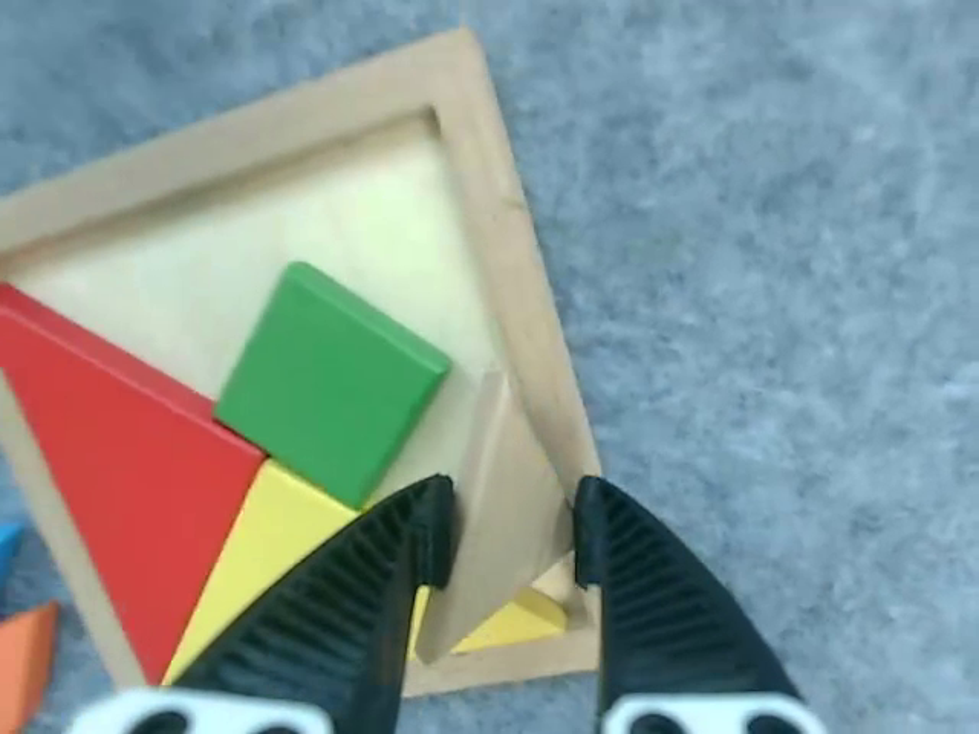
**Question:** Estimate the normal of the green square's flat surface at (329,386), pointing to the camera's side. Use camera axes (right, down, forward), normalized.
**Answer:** x=-0.18, y=0.25, z=-0.95

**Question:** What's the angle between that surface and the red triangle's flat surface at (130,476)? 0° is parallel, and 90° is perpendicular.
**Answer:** 0 degrees

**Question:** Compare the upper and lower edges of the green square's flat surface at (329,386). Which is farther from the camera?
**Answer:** The lower edge

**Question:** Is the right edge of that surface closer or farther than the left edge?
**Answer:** Closer

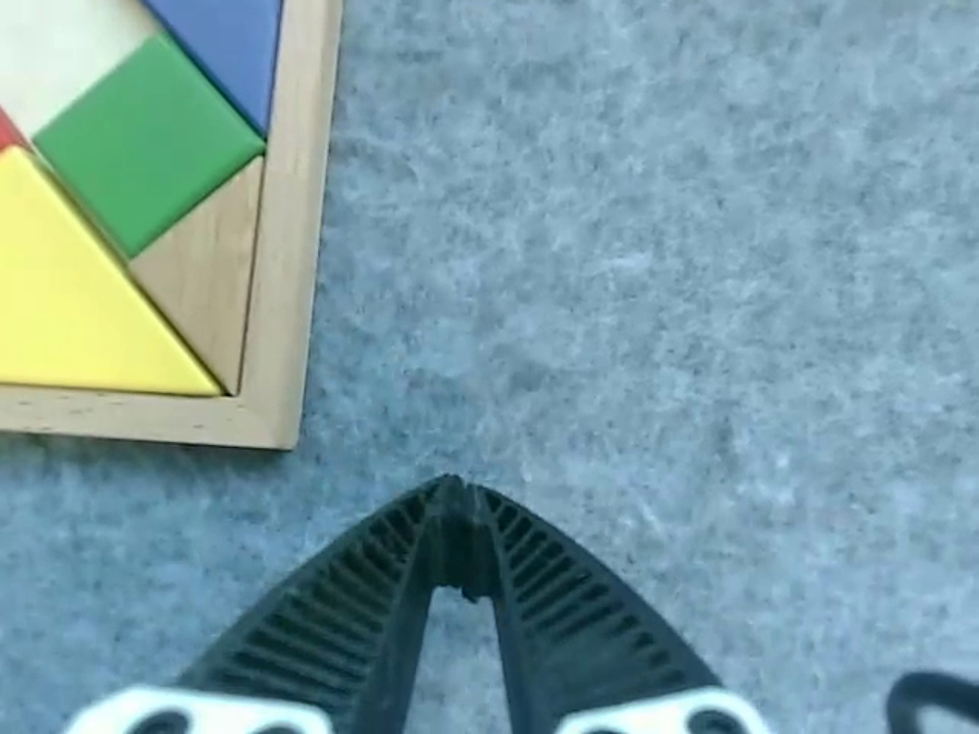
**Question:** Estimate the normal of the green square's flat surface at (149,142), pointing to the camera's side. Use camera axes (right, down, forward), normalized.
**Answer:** x=-0.06, y=-0.12, z=-0.99

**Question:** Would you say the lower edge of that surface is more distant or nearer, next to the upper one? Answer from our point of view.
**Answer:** Nearer

